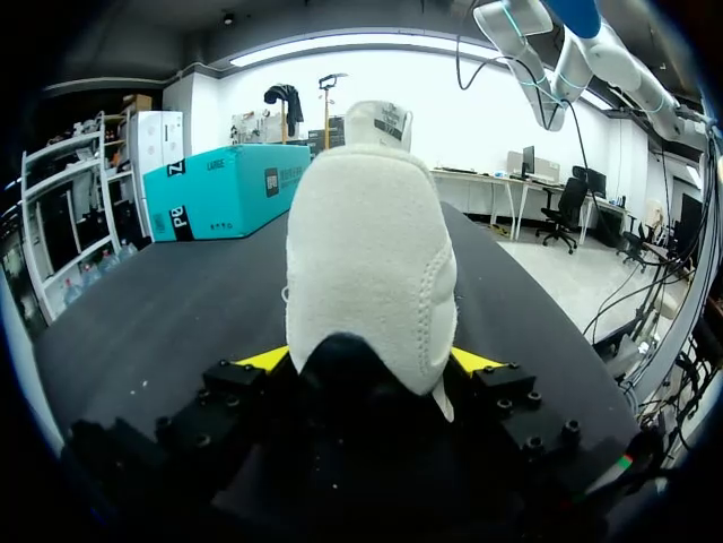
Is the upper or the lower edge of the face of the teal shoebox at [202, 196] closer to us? The upper edge
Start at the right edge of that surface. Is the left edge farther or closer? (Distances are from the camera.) Farther
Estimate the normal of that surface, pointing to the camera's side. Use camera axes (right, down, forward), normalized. x=-0.07, y=0.48, z=-0.87
